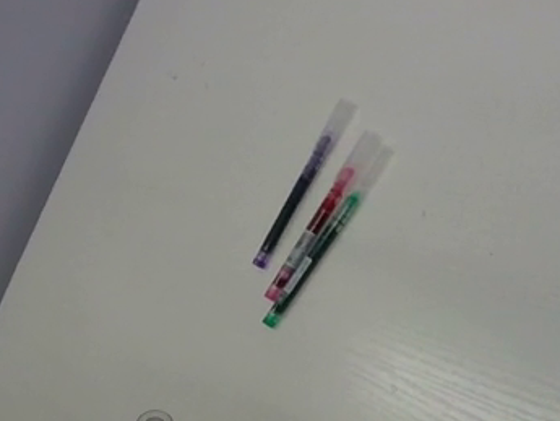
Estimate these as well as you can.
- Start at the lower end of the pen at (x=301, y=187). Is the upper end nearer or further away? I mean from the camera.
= further away
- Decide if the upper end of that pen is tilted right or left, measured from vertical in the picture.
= right
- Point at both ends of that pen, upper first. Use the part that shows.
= (x=348, y=101) and (x=257, y=266)
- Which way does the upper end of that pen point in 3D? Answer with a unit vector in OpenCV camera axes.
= (0.48, -0.86, 0.18)
